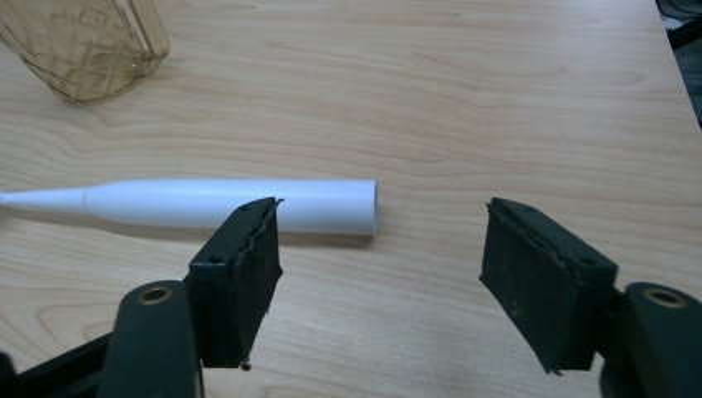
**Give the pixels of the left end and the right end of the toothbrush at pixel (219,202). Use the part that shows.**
(0,201) and (377,202)

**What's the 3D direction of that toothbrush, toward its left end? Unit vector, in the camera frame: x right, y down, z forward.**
(-0.99, 0.00, 0.14)

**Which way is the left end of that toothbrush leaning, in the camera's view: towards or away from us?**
away

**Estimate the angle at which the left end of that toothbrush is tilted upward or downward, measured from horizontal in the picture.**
0 degrees

